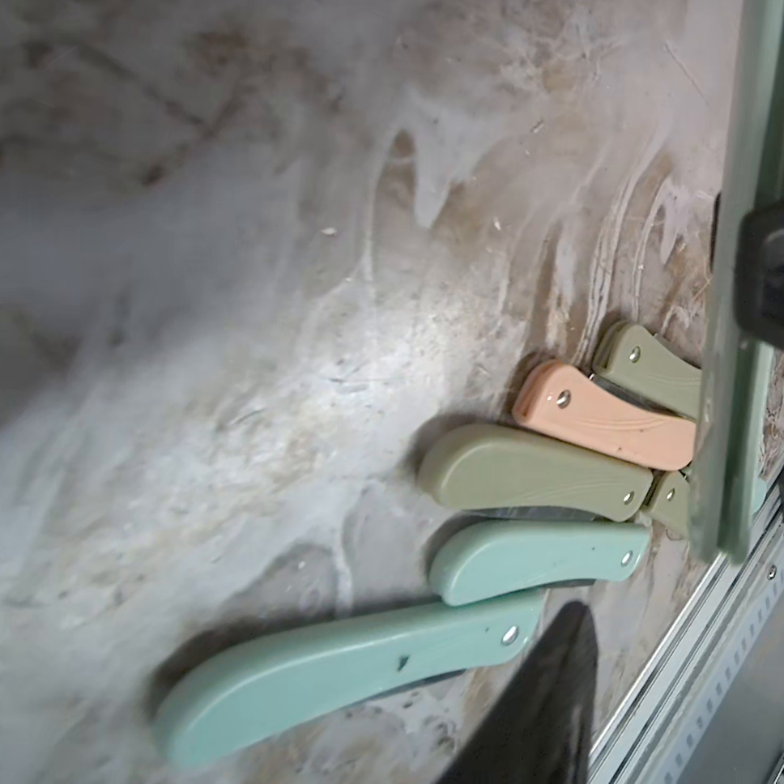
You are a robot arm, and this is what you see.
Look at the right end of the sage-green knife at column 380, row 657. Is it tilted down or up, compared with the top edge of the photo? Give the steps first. Ends: right column 545, row 611; left column 154, row 720
Result: Up.
